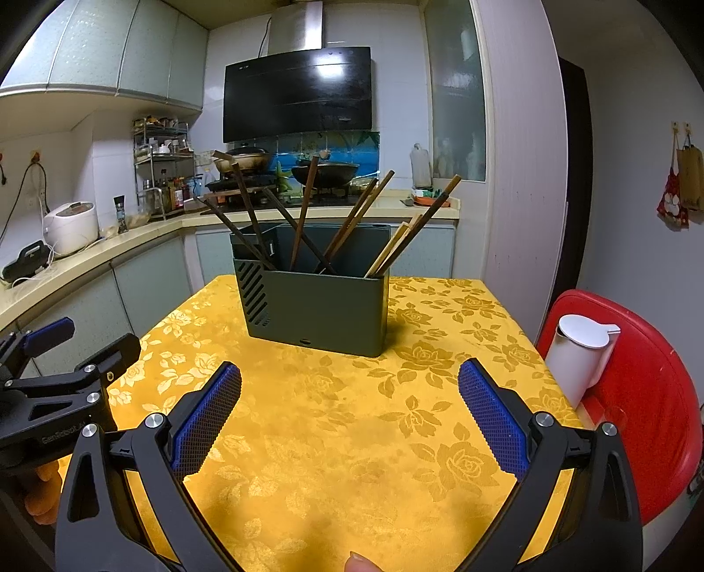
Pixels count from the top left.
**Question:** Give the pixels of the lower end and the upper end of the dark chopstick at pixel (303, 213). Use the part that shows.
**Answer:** (291, 271) and (316, 155)

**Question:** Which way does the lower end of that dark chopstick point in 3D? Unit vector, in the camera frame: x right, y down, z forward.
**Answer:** (-0.27, 0.81, 0.52)

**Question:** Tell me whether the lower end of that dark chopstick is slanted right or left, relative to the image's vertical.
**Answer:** left

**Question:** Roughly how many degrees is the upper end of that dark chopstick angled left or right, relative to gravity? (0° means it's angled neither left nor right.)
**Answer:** right by 15 deg

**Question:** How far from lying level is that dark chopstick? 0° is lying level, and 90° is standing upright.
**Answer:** 71 deg

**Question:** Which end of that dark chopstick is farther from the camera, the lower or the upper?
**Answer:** lower

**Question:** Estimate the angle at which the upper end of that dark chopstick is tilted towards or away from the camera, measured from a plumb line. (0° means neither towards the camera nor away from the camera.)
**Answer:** towards by 12 deg

